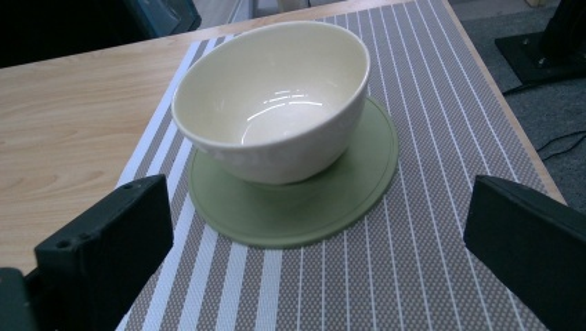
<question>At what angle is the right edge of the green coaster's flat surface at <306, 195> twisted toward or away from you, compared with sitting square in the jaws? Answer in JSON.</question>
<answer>{"direction": "toward", "degrees": 13}</answer>
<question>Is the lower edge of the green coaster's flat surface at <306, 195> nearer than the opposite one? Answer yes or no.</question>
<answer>yes</answer>
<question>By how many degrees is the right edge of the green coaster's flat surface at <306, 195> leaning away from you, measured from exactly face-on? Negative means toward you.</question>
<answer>-12</answer>
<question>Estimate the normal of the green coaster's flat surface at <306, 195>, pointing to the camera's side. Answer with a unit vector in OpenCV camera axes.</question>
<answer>x=-0.21, y=-0.61, z=-0.76</answer>
